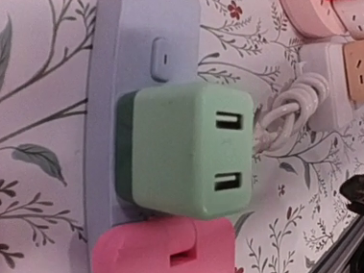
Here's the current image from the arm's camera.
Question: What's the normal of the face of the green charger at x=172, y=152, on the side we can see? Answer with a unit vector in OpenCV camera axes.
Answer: x=-0.72, y=0.00, z=-0.70

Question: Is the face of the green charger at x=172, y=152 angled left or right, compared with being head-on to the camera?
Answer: left

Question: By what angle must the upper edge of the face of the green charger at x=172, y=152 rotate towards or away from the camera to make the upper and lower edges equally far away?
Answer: turn it away from the camera by 3 degrees

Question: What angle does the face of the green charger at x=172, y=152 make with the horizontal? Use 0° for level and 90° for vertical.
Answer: 87 degrees

